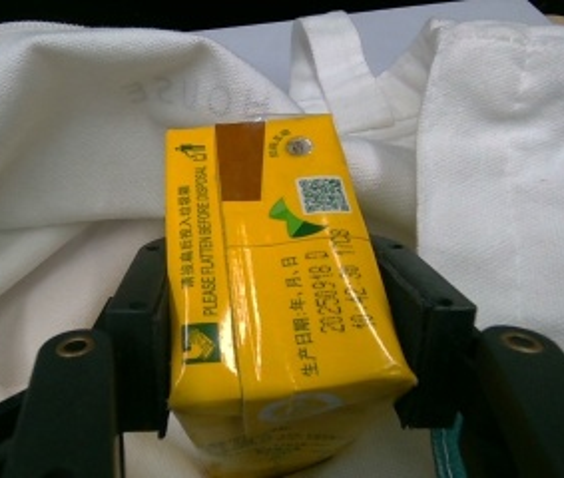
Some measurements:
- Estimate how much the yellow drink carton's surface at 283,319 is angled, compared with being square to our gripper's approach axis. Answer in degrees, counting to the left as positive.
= 5
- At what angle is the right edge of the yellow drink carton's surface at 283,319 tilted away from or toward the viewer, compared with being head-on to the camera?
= 3° away
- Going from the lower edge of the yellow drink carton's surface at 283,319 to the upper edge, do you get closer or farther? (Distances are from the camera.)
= farther
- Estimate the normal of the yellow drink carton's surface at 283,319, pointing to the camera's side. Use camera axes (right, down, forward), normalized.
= x=0.05, y=-0.36, z=-0.93
